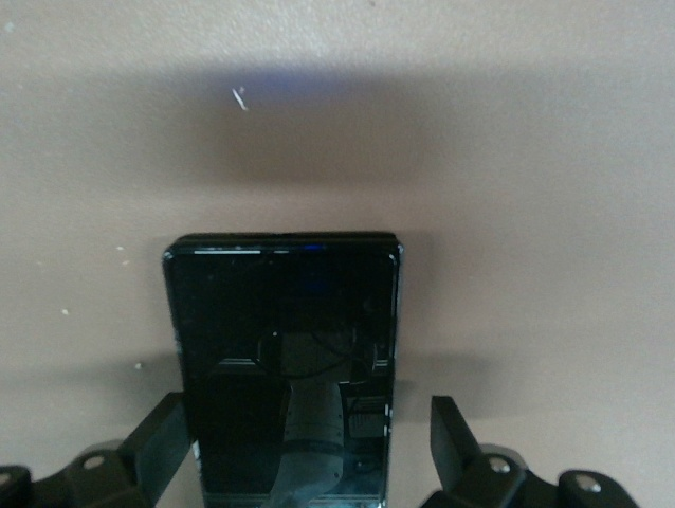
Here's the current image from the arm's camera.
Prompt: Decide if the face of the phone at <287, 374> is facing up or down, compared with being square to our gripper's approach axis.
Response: Down.

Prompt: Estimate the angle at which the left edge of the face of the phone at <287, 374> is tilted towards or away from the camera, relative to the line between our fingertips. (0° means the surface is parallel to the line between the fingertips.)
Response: 0 degrees.

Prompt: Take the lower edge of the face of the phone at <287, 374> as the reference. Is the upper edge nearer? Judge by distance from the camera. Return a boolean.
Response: True

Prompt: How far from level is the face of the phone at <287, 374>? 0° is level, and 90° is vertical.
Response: 3 degrees.

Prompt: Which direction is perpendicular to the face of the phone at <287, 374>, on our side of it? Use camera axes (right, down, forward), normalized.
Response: x=0.01, y=0.35, z=-0.94

